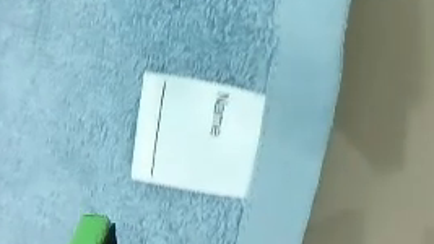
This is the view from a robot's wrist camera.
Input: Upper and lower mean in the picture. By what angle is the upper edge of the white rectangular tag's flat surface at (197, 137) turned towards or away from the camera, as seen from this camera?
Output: towards the camera by 22°
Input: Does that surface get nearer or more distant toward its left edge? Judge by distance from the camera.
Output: more distant
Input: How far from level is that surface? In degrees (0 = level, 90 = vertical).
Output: 1°
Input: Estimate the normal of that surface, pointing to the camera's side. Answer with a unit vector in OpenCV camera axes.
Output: x=-0.16, y=0.35, z=-0.92
